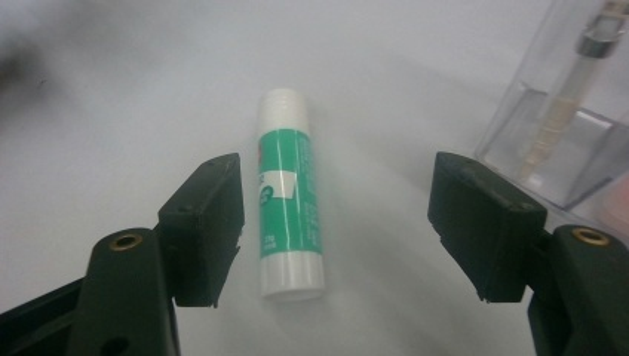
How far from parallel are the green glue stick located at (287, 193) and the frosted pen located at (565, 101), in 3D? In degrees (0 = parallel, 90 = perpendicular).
67°.
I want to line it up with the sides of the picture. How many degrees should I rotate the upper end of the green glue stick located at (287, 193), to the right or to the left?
Turn it right by 3°.
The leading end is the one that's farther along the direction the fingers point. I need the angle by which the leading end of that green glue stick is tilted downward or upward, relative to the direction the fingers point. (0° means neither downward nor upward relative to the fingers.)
Up by 43°.
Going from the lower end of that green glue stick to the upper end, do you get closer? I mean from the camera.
No.
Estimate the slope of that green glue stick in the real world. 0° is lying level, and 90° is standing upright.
0°.
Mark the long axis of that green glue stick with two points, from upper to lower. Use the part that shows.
(282, 89) and (293, 300)
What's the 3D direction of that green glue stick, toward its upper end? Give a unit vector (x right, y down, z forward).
x=-0.09, y=-0.87, z=0.49
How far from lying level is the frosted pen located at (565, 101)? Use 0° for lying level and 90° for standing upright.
64°.
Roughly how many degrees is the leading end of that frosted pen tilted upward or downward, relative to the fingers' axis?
Down by 71°.
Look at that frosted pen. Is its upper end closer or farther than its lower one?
Closer.
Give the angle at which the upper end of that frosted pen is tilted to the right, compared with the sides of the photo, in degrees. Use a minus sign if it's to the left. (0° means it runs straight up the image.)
29
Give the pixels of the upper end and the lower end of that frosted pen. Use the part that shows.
(622, 0) and (522, 180)
